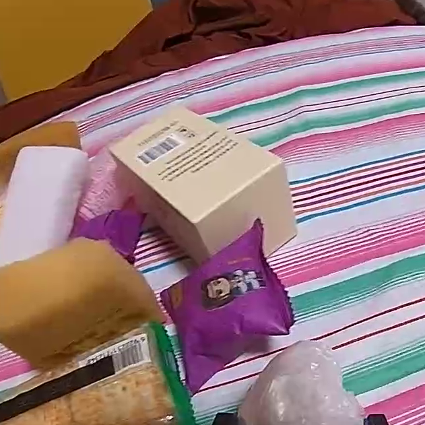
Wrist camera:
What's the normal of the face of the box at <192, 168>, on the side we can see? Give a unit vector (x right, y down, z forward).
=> (-0.28, -0.69, -0.67)
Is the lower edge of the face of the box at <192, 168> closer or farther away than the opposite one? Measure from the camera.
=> closer
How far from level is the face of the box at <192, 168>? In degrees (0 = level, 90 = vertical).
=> 1 degree
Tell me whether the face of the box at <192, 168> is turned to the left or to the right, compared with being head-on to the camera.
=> left
